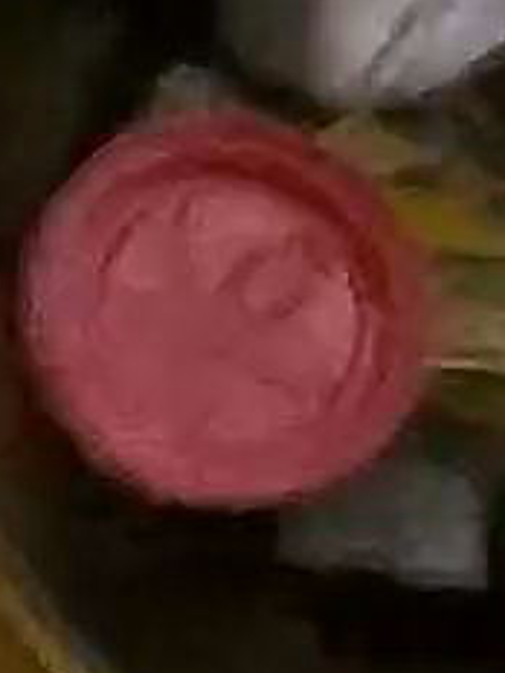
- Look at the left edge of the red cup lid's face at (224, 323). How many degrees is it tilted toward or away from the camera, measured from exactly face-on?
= 4° toward the camera
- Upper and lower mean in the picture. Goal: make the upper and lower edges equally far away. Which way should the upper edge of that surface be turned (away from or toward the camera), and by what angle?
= 0°
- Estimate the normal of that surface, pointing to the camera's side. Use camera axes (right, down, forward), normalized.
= x=0.08, y=0.01, z=-1.00
